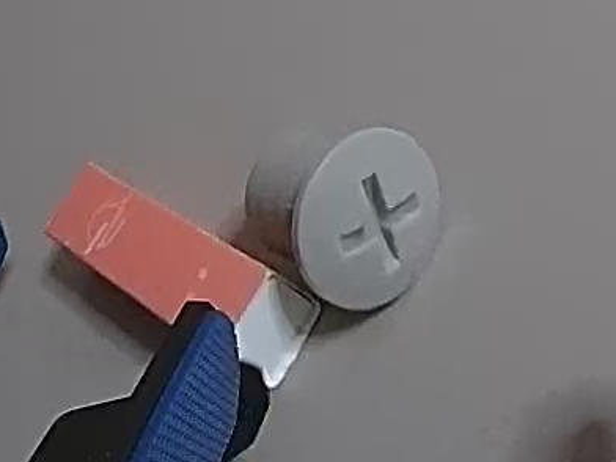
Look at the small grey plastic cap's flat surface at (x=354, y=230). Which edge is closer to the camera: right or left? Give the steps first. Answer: Normal (right, down, forward): [0.49, 0.29, -0.82]
Result: Left
